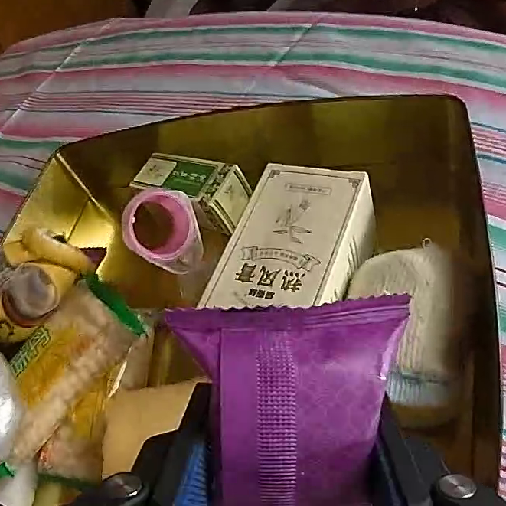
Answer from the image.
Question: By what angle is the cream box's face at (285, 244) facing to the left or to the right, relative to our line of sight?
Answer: 19 degrees to the left

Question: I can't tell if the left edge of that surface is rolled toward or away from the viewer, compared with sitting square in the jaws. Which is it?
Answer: Away from the viewer

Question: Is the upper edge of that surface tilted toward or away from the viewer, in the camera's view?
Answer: Away from the viewer

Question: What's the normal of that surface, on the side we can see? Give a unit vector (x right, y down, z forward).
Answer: x=-0.32, y=-0.57, z=-0.76

